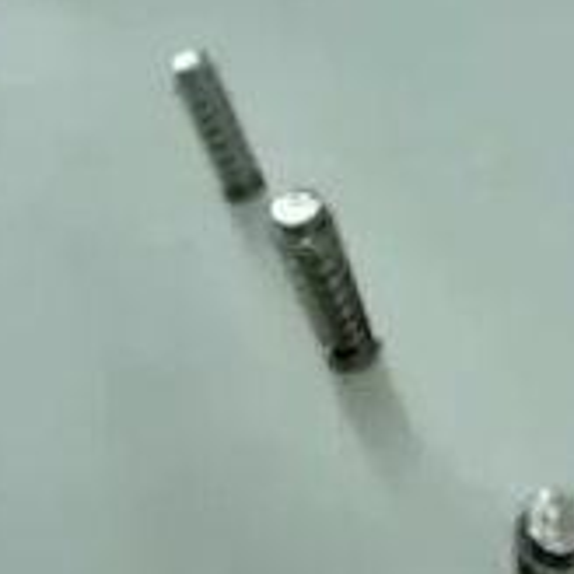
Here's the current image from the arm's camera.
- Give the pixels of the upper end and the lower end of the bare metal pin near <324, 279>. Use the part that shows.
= <289, 190> and <359, 368>
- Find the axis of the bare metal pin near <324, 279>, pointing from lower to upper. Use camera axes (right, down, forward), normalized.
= [-0.29, -0.64, -0.71]
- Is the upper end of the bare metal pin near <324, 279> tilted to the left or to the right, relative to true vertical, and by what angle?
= 0°
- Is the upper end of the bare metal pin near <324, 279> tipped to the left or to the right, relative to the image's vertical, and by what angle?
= 21° to the left
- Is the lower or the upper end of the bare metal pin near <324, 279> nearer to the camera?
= the upper end
